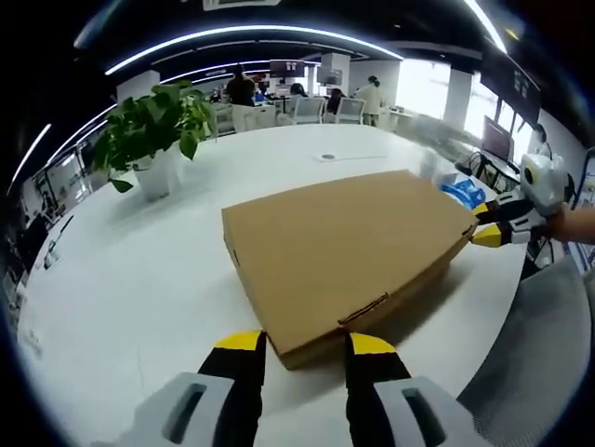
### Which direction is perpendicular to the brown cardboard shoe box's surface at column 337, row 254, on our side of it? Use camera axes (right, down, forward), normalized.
[-0.02, -0.78, -0.62]

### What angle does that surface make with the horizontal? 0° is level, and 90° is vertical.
0°

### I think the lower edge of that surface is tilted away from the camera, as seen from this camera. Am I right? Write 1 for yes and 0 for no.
0

